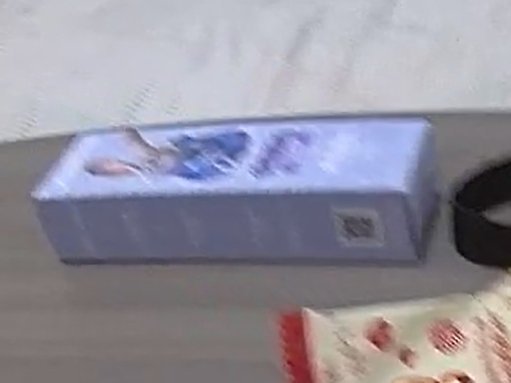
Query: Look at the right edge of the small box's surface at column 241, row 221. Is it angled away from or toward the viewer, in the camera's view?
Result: toward the viewer
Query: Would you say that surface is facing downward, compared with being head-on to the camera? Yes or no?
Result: yes
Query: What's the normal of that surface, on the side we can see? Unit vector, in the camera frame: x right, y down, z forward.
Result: [-0.33, 0.54, -0.78]
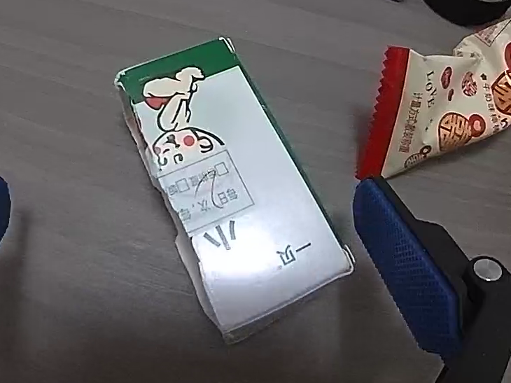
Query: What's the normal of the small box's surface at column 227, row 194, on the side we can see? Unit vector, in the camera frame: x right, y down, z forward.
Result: [0.13, -0.27, -0.95]
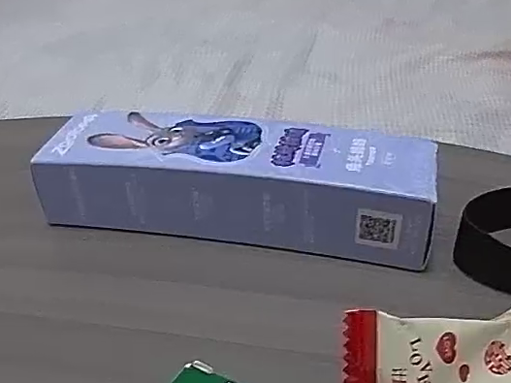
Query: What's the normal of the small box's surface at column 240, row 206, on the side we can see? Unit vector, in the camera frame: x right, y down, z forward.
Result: [-0.24, 0.50, -0.83]
